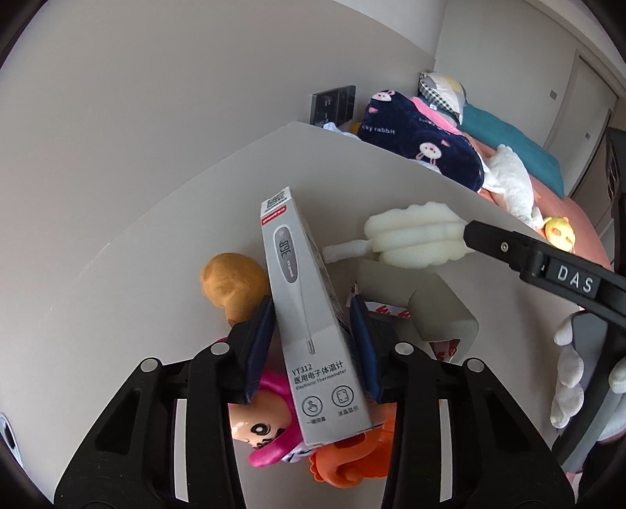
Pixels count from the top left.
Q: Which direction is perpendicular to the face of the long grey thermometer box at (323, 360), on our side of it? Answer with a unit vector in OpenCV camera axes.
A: [-0.37, -0.60, -0.71]
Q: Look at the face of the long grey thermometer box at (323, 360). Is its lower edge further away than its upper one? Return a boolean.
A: False
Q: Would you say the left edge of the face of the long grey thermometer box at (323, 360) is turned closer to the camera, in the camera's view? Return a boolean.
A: False
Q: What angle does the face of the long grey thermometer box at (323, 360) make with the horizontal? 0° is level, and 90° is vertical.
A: 27°
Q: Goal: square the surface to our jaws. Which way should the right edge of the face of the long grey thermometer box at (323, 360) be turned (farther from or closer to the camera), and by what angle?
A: Turn it farther from the camera by 22°
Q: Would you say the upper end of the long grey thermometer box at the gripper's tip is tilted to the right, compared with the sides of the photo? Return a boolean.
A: False
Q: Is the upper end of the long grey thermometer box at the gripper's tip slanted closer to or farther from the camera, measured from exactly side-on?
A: Farther
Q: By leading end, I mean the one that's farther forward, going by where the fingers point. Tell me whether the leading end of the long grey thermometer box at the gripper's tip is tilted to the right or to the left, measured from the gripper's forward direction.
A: Left
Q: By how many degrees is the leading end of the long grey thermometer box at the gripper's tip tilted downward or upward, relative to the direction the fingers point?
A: Up by 28°
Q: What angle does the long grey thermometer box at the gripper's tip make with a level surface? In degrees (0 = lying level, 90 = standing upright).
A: 8°
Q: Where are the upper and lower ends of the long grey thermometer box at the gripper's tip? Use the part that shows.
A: (273, 191) and (347, 438)
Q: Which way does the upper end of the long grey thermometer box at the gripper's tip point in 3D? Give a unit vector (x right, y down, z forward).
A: [-0.25, -0.68, 0.69]
